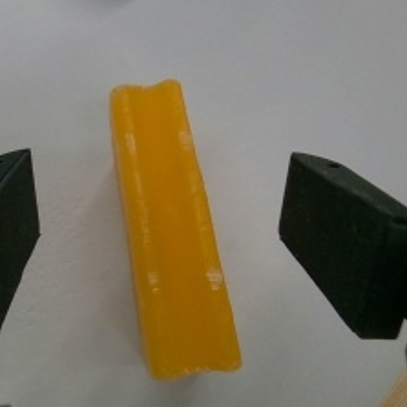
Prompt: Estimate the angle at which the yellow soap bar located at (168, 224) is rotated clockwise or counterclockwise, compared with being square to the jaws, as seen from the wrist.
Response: 10 degrees counterclockwise

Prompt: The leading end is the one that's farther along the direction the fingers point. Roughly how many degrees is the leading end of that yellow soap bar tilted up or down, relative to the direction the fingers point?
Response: 53 degrees up

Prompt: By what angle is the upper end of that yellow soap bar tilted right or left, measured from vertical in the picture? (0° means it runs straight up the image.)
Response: 10 degrees left

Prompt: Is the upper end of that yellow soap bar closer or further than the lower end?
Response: further

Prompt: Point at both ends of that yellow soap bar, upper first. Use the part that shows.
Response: (144, 82) and (194, 376)

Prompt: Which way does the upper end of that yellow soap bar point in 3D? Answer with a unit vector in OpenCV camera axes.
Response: [-0.19, -0.95, 0.26]

